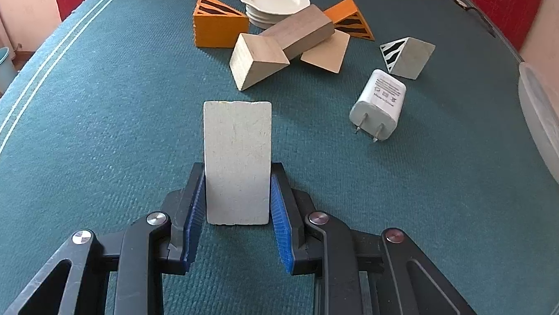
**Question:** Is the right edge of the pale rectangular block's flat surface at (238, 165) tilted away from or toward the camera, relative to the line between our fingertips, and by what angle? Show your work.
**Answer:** Normal (right, down, forward): x=0.14, y=0.26, z=-0.96
Line between the fingertips: x=0.99, y=-0.01, z=0.17
Result: 2° toward

